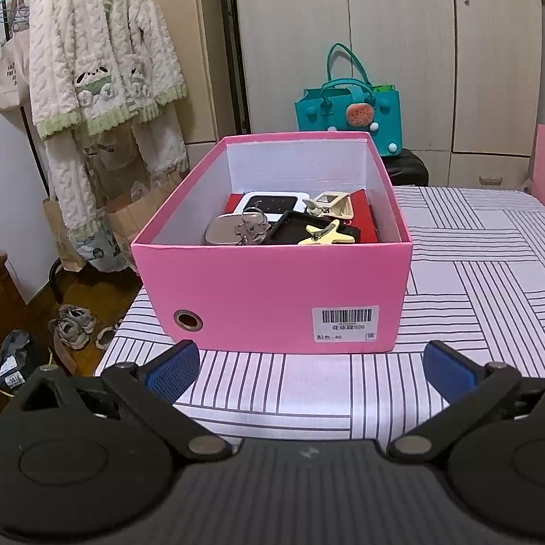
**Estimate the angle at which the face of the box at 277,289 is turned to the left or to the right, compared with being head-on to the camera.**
9 degrees to the left.

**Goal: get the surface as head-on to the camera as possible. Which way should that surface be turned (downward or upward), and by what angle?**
Turn it 42 degrees upward.

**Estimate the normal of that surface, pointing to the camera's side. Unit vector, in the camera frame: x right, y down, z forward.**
[-0.13, 0.63, -0.77]

